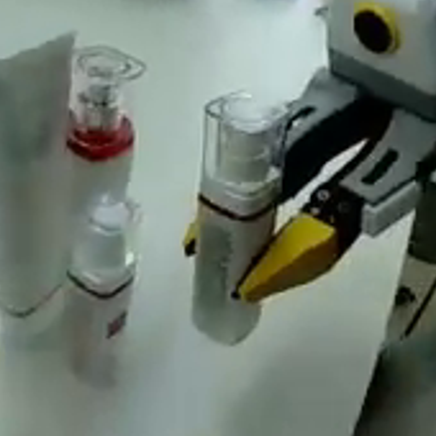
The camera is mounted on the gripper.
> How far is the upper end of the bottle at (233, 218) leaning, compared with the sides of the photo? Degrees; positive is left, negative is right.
-9
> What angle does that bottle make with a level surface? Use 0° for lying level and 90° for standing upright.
81°.
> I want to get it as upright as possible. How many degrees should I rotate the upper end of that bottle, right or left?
Turn it right by 8°.
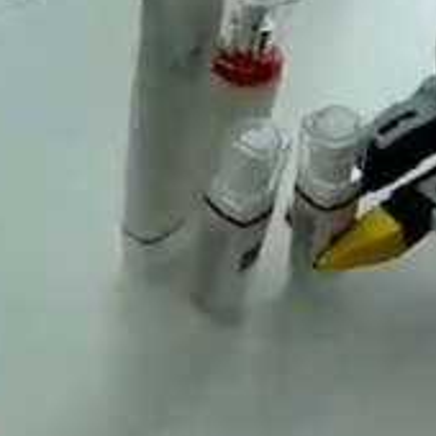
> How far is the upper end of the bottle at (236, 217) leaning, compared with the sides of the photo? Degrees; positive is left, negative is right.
-14
